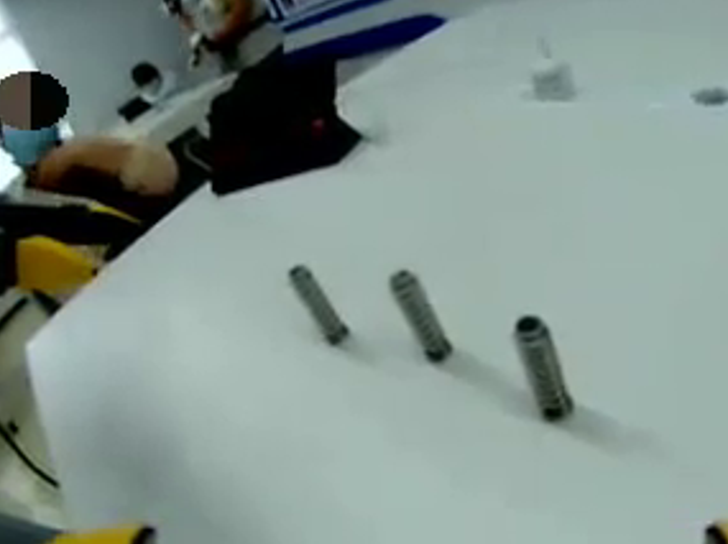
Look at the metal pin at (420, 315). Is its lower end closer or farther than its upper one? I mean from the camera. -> farther
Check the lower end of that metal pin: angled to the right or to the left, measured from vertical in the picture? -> right
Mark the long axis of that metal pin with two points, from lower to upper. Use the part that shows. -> (442, 360) and (398, 271)
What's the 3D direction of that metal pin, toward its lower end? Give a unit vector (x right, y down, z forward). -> x=0.41, y=0.77, z=0.50
